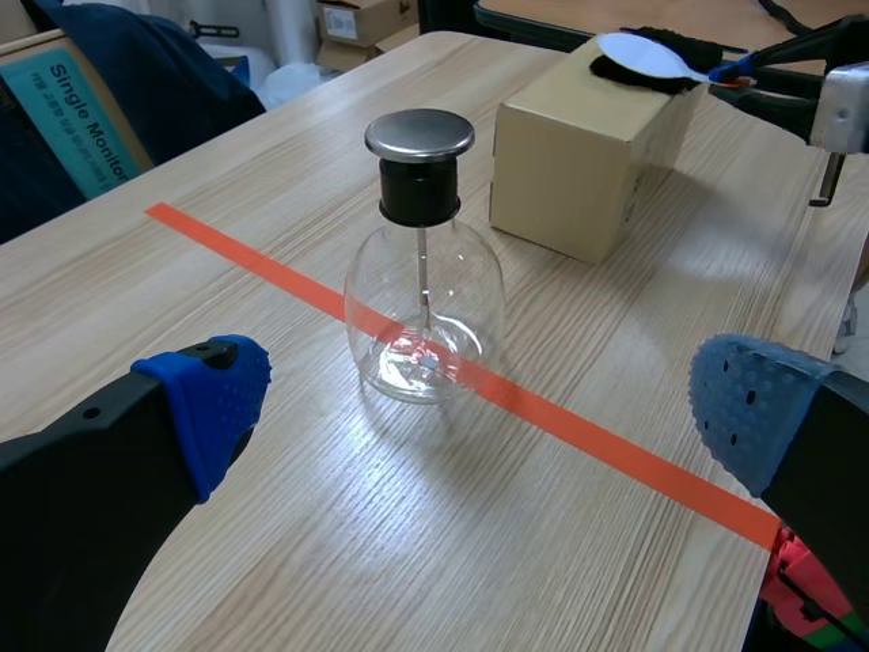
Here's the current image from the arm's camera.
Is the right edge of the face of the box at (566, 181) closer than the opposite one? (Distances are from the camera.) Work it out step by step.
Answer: Normal (right, down, forward): [-0.56, 0.61, -0.56]
Result: Yes.
